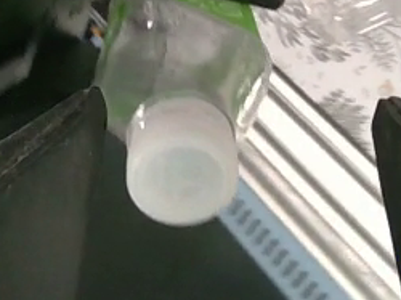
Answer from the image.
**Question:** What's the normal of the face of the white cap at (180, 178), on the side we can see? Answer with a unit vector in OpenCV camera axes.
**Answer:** [0.01, 0.47, -0.88]

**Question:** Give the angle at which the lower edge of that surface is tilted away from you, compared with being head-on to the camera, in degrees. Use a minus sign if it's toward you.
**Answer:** 30

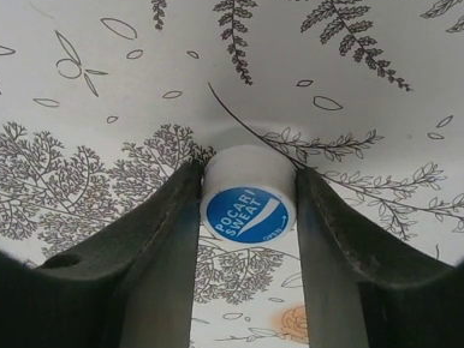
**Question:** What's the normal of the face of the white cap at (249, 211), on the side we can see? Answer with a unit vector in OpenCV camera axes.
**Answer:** [-0.08, 0.67, -0.74]

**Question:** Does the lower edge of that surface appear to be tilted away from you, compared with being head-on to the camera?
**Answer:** Yep.

